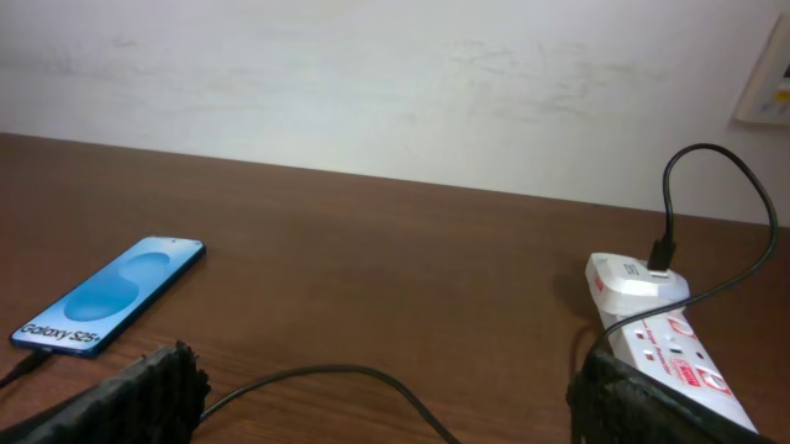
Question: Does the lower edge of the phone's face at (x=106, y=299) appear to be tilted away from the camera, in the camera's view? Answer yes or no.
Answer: no

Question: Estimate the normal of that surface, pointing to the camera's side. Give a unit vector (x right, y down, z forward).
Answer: x=0.04, y=-0.87, z=-0.49

